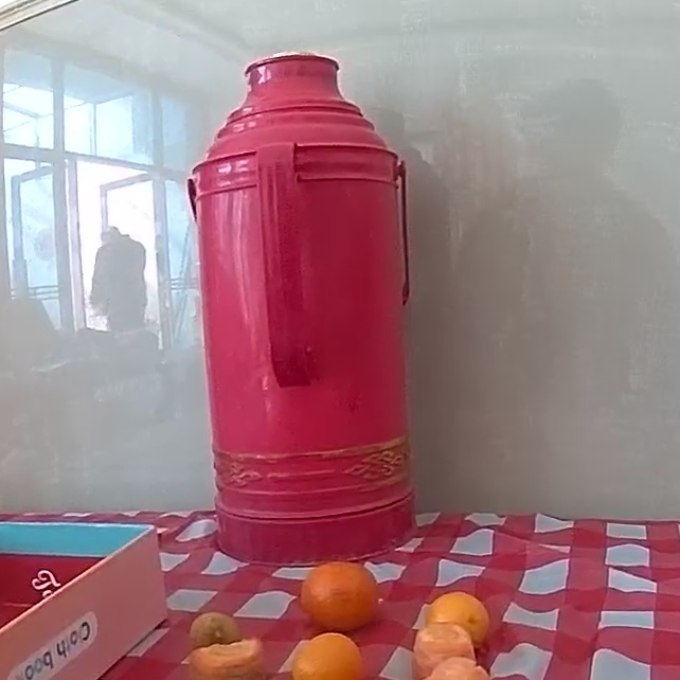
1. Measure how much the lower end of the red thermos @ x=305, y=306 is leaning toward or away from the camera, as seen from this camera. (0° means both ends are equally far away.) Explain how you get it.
Ends: lower x=325, y=562; upper x=292, y=53
Axis, upper to lower (right, down, forward): [0.07, 1.00, 0.07]
Result: Away from the camera by 1°.
